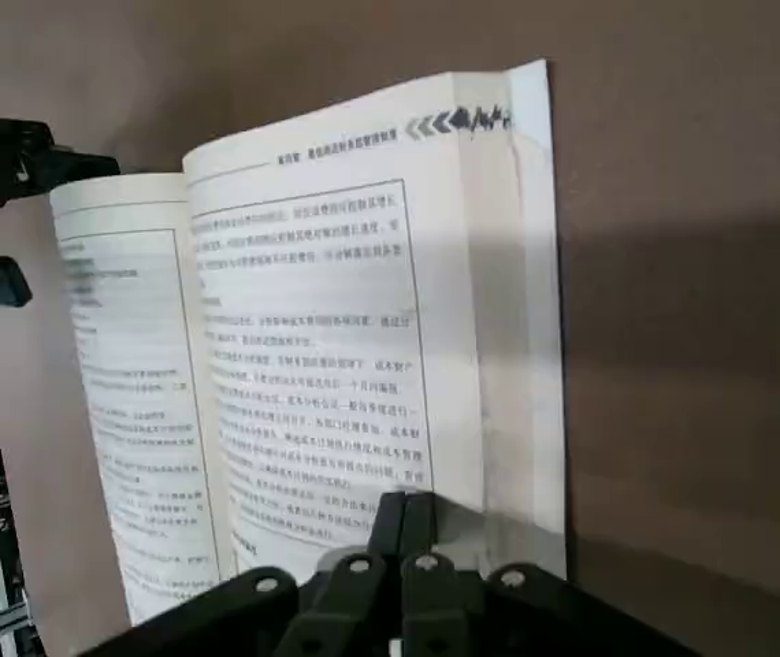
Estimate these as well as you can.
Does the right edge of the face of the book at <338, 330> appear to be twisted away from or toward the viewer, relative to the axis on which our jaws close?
Toward.
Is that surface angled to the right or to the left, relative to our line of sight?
Left.
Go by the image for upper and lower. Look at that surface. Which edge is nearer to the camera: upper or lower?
Upper.
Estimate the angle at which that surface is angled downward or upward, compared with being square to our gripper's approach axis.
5° down.
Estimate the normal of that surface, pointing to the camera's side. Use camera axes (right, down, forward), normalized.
[-0.64, 0.17, -0.75]
